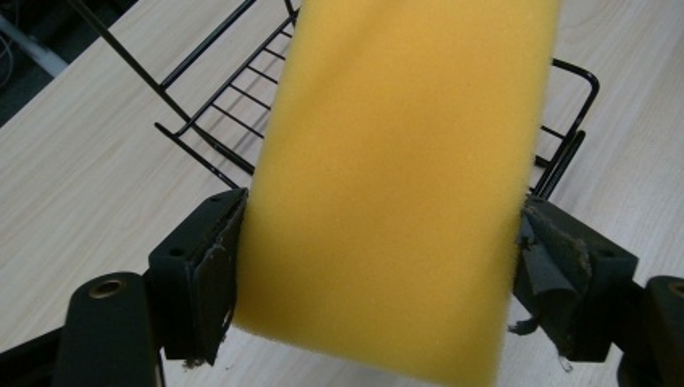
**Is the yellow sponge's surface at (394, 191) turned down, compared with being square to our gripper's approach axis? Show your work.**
Normal (right, down, forward): [-0.08, -0.07, -0.99]
Fingers: [0.00, -0.30, 0.95]
Result: no

